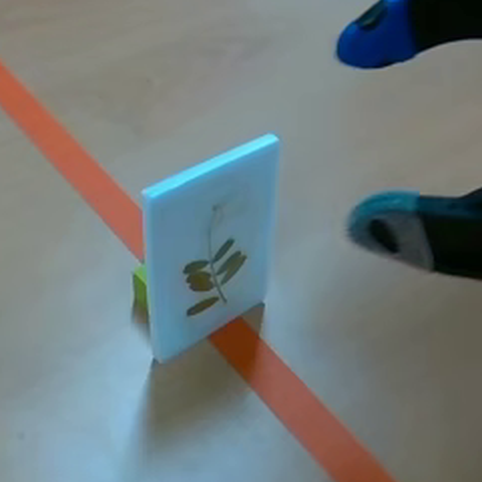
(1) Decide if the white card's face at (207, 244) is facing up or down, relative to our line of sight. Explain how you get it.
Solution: Normal (right, down, forward): x=0.62, y=0.56, z=-0.56
Result: down
